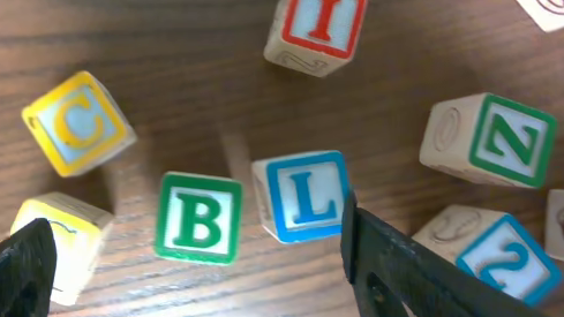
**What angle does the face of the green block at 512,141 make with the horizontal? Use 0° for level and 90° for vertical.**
1 degree

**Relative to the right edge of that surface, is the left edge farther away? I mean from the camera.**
No

